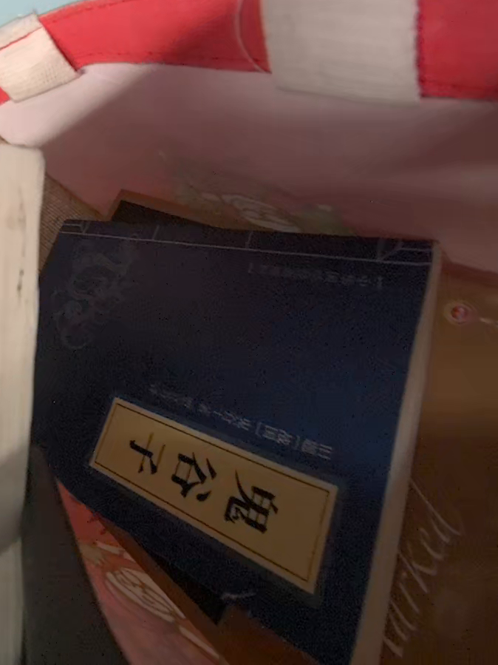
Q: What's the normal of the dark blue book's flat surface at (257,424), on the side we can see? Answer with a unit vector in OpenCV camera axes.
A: [-0.35, -0.32, -0.88]
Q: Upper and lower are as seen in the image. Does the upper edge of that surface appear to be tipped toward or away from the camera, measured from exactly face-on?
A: away from the camera
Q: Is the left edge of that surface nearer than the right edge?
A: no
